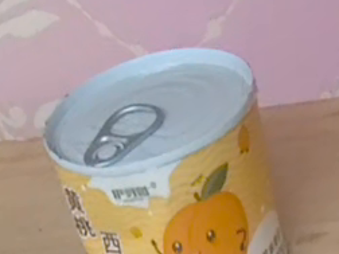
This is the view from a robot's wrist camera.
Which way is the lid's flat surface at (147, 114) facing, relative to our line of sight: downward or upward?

up

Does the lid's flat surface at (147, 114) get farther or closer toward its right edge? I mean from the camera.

closer

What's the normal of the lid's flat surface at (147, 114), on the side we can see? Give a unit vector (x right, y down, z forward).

x=-0.27, y=-0.86, z=-0.44

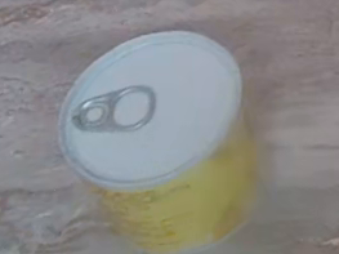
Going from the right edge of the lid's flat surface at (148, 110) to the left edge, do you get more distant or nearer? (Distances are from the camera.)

more distant

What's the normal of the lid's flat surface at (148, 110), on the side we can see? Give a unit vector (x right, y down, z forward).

x=-0.30, y=-0.52, z=-0.80

